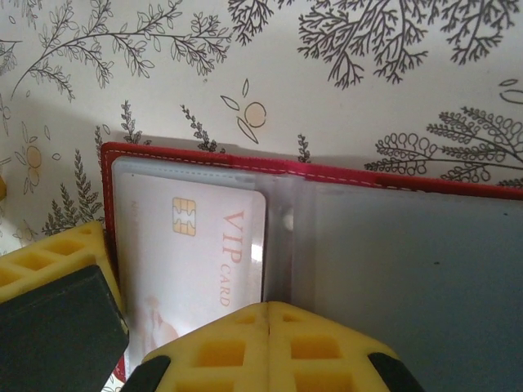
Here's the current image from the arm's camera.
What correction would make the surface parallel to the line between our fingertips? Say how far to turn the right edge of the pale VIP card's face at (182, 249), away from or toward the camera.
Turn it away from the camera by 25 degrees
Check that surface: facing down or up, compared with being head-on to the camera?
Down
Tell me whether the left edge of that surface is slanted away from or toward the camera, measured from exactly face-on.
Away
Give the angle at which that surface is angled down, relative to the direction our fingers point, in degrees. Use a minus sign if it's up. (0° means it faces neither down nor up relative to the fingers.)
-17
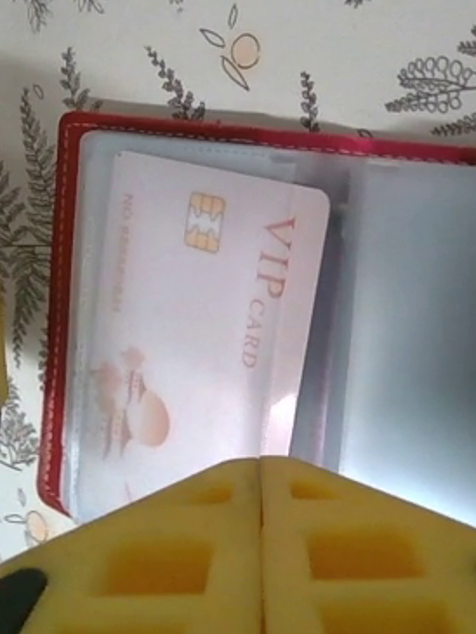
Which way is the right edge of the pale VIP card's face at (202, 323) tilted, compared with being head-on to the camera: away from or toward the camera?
Toward
